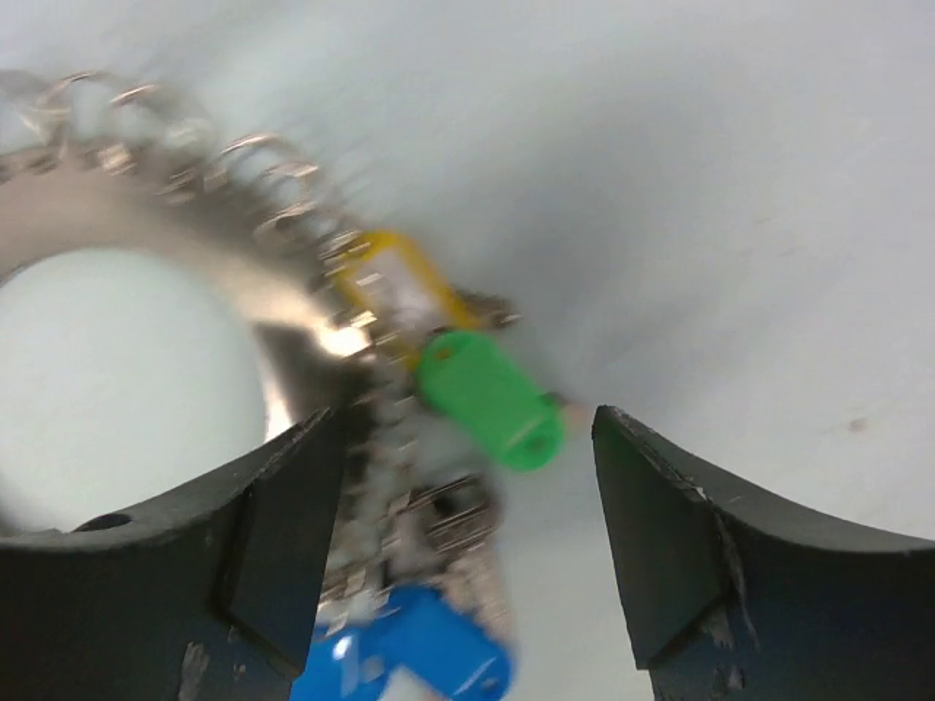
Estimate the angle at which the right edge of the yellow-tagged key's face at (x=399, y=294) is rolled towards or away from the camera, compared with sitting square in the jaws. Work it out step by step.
Normal (right, down, forward): [0.08, 0.07, -0.99]
Line between the fingertips: [1.00, -0.01, -0.02]
Result: 6° away
